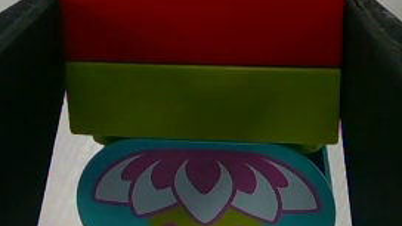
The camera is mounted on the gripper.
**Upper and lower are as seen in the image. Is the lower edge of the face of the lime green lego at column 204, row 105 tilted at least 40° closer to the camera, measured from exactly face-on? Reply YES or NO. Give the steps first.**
Normal (right, down, forward): x=-0.12, y=0.51, z=-0.85
Result: NO

